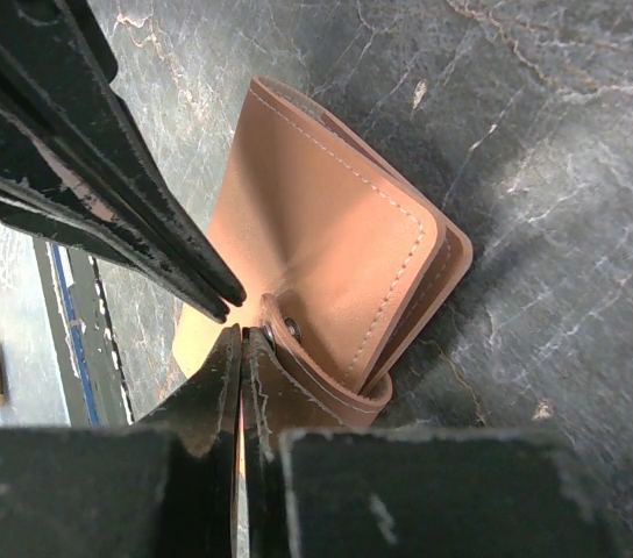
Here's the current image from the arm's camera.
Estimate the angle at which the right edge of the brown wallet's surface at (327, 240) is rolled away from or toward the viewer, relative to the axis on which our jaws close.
toward by 55 degrees

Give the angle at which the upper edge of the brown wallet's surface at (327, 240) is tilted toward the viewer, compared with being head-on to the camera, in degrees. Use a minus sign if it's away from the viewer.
4

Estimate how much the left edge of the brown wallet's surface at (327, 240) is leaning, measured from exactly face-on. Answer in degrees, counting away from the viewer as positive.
46

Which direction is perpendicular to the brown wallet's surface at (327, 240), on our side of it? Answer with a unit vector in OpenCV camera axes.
(-0.74, 0.09, -0.67)

